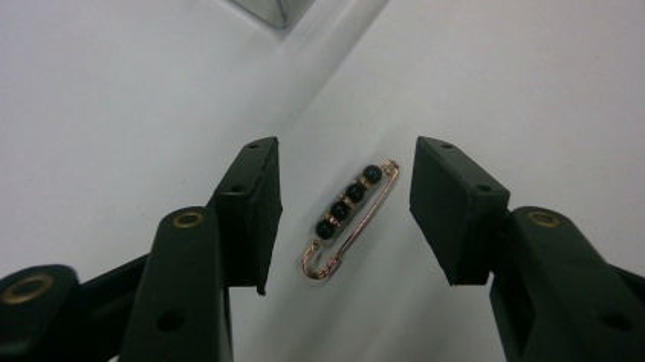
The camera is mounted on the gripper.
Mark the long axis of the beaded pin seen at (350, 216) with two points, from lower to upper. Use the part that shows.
(308, 275) and (390, 158)

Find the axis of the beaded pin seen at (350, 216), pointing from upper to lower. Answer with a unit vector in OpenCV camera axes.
[-0.58, 0.82, -0.03]

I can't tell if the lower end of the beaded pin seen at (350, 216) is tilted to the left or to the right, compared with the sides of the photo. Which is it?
to the left

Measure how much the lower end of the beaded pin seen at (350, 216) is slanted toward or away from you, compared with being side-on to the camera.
0 degrees

